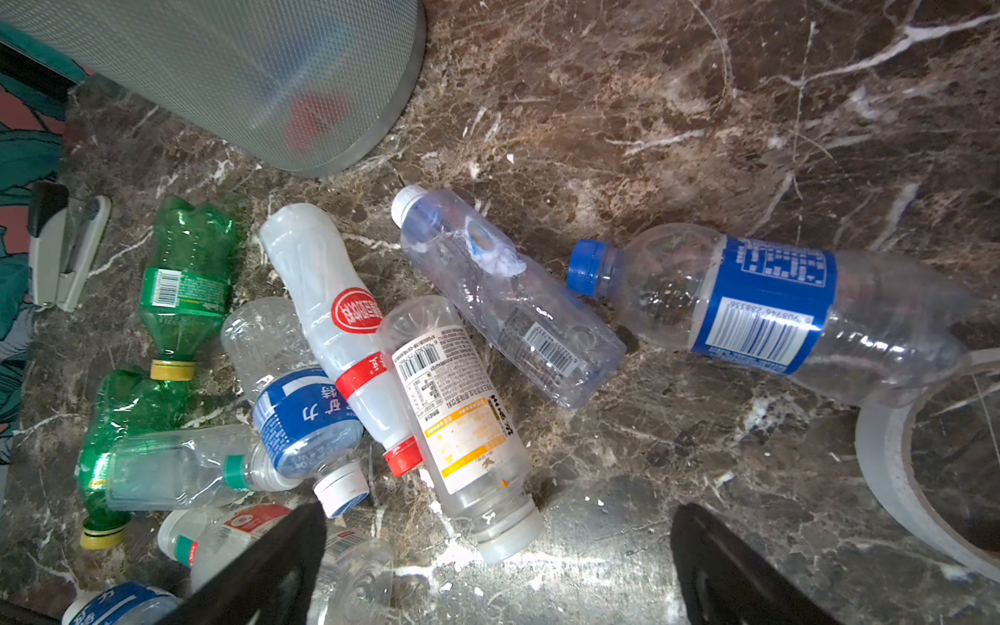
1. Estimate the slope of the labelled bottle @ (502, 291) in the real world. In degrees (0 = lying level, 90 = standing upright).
1 degree
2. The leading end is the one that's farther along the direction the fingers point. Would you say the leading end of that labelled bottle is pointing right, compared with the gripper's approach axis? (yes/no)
no
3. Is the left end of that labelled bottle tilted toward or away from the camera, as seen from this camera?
away from the camera
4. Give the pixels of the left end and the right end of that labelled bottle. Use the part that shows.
(399, 192) and (601, 387)
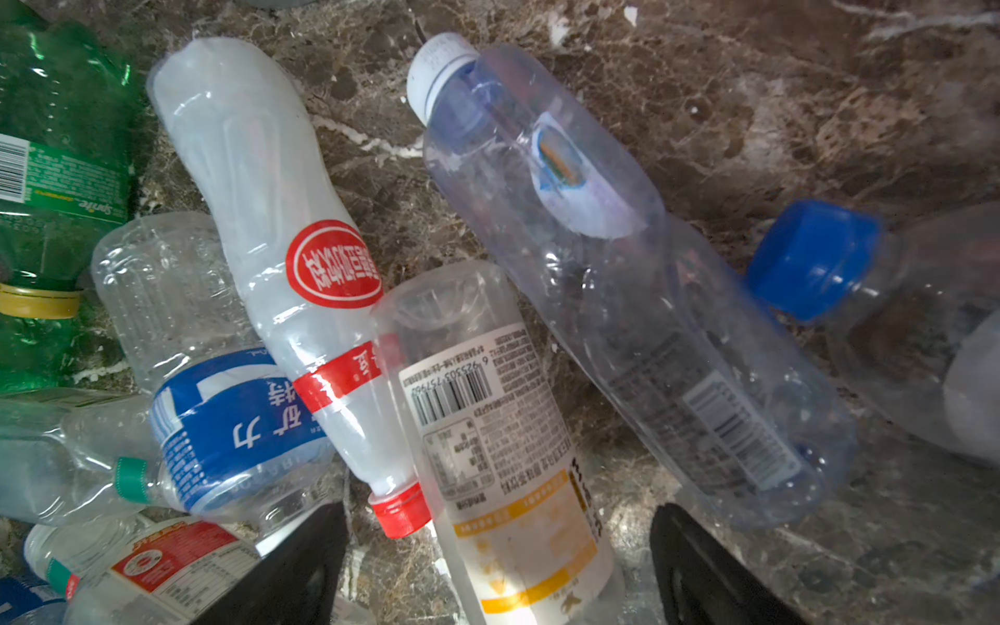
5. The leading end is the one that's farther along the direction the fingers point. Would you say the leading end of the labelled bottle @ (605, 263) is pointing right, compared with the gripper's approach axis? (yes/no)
no
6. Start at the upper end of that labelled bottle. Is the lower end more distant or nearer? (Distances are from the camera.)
nearer
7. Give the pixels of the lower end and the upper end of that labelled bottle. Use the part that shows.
(810, 512) and (424, 44)
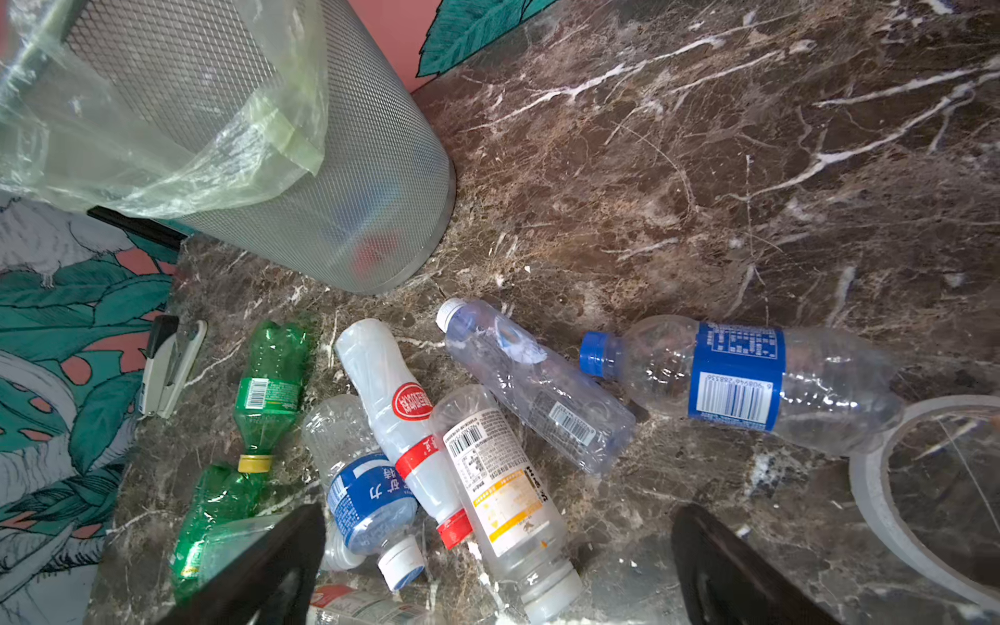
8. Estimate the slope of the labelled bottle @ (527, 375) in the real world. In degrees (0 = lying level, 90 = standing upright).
2 degrees
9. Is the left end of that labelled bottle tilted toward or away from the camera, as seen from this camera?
away from the camera
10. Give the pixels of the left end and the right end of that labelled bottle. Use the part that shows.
(441, 306) and (622, 452)
